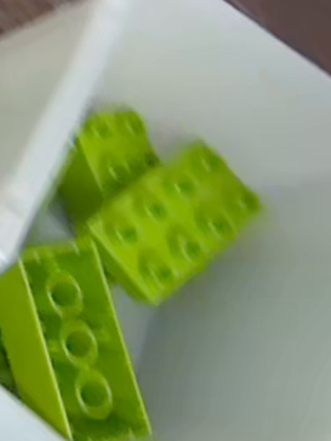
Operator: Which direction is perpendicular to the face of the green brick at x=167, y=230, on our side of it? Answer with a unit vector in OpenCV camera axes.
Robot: (0.60, -0.21, -0.77)
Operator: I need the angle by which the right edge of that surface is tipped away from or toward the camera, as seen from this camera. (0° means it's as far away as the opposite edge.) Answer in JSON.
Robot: {"direction": "away", "degrees": 38}
